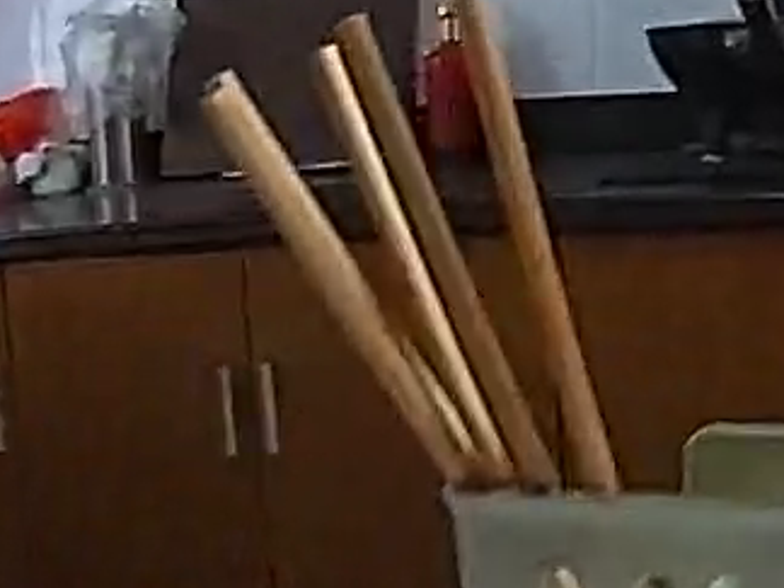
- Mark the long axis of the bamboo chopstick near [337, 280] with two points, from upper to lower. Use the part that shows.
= [214, 77] and [467, 481]
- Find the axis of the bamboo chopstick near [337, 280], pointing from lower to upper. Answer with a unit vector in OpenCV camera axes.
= [-0.53, -0.82, -0.20]
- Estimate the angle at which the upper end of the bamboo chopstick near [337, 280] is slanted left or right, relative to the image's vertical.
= Left by 32°
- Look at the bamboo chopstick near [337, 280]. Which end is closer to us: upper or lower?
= Upper
